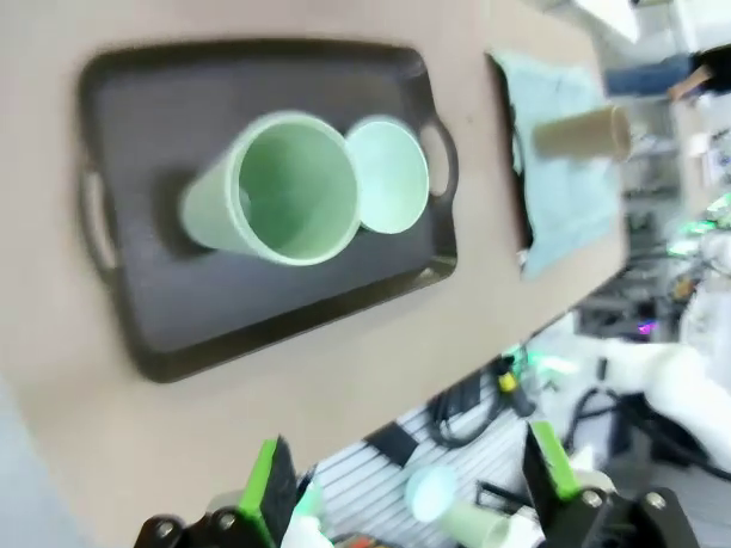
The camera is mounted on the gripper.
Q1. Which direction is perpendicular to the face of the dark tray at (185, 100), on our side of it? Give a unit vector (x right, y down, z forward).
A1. (0.60, 0.04, -0.80)

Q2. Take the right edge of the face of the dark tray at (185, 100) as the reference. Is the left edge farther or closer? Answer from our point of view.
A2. closer

